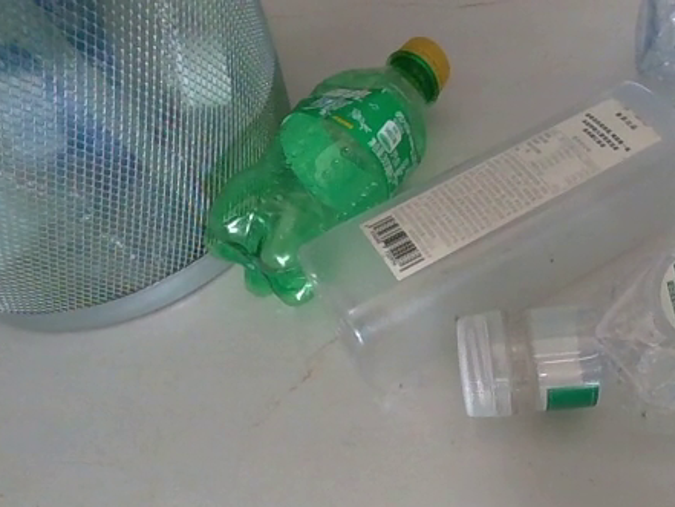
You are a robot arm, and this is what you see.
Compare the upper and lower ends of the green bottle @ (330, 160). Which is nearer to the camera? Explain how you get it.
Ends: lower (224, 267); upper (441, 48)
Axis, upper to lower (right, down, forward): [-0.61, 0.68, -0.41]
Result: lower
